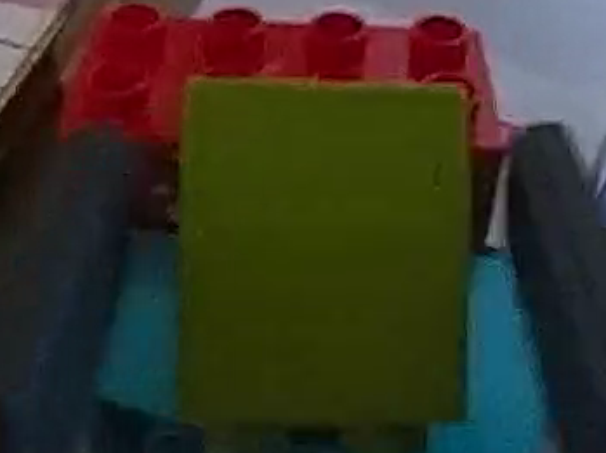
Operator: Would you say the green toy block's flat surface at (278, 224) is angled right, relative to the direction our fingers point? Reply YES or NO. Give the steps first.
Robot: Normal (right, down, forward): x=-0.16, y=0.14, z=-0.98
Fingers: x=0.00, y=-0.56, z=0.83
Result: NO
